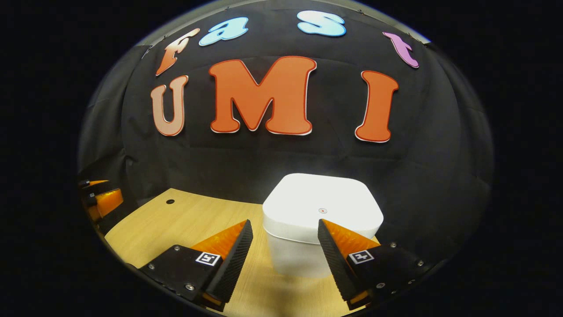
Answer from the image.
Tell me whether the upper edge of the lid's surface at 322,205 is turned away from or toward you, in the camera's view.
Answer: away
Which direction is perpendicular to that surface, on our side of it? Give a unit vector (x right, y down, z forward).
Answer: x=0.05, y=-0.96, z=-0.27
